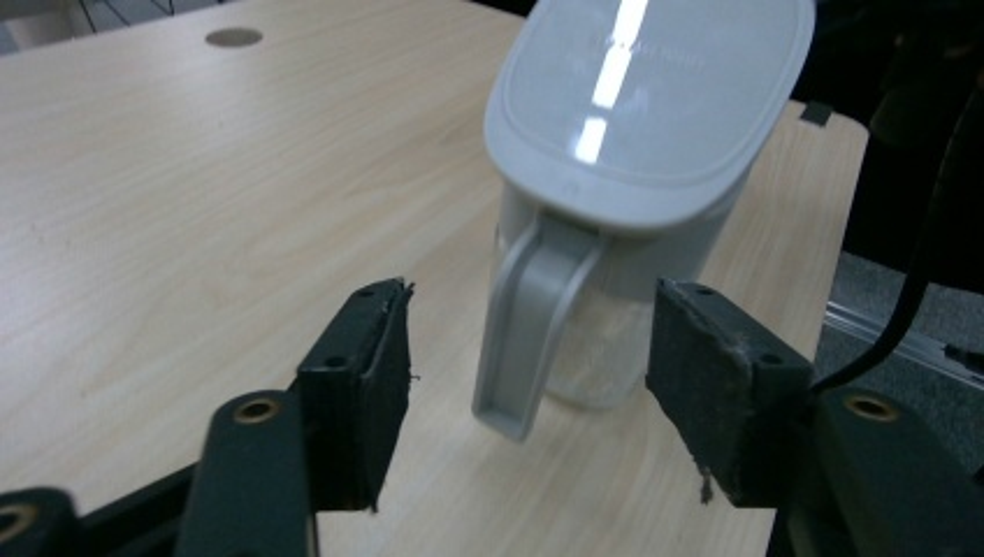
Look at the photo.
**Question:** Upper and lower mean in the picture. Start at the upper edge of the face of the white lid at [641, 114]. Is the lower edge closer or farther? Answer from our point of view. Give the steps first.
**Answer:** Normal (right, down, forward): x=-0.15, y=-0.30, z=-0.94
Result: closer

